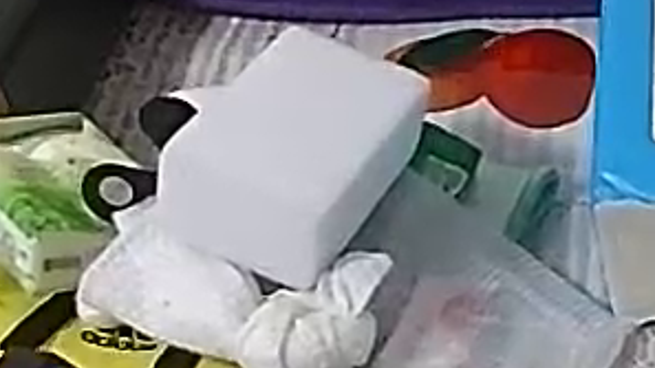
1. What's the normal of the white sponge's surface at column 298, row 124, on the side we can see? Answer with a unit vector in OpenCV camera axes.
[0.00, -0.73, -0.68]
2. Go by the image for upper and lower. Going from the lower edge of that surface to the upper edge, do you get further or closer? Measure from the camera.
further
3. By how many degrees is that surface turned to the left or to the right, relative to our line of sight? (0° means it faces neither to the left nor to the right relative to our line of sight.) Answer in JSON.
{"direction": "left", "degrees": 1}
